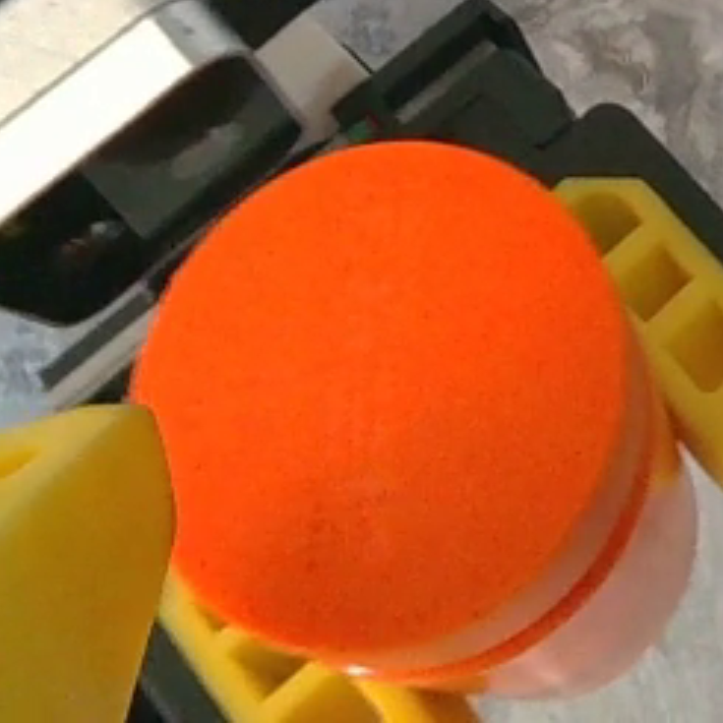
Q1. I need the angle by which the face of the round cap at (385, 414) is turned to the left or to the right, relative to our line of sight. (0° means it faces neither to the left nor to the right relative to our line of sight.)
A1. To the left by 14°.

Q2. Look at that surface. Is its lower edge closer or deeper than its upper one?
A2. Closer.

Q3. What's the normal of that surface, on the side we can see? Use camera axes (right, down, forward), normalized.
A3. [-0.25, -0.22, -0.94]

